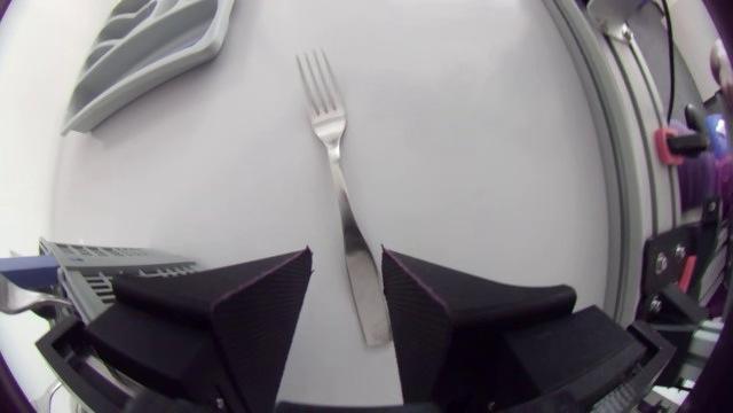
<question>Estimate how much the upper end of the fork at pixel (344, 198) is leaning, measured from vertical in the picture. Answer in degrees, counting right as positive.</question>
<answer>-13</answer>
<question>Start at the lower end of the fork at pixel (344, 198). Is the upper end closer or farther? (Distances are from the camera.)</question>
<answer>farther</answer>
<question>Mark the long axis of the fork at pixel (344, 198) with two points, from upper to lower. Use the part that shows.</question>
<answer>(312, 51) and (378, 345)</answer>
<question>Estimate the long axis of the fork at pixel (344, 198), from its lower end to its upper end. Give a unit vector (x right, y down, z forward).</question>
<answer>x=-0.23, y=-0.97, z=0.11</answer>
